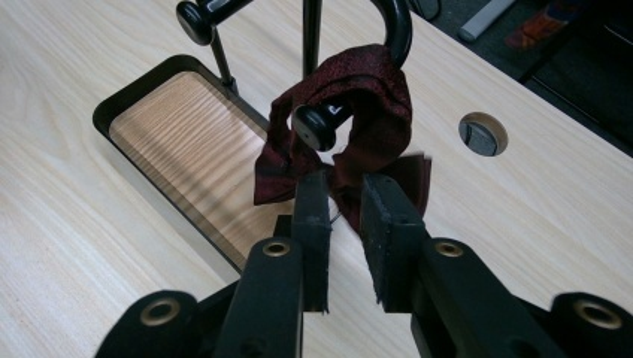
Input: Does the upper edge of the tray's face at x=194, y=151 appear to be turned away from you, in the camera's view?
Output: yes
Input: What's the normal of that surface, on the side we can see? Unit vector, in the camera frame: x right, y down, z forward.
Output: x=0.08, y=-0.36, z=-0.93
